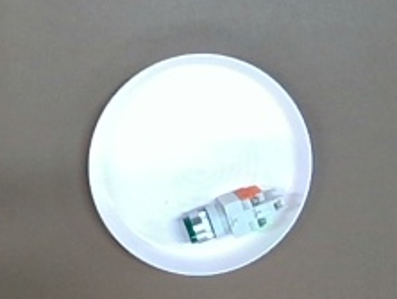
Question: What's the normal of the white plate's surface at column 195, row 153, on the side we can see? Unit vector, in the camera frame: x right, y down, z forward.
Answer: (0.14, 0.12, -0.98)

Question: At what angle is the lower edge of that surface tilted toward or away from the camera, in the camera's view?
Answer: 7 degrees away from the camera

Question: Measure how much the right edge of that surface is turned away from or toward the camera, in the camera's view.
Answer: 8 degrees away from the camera

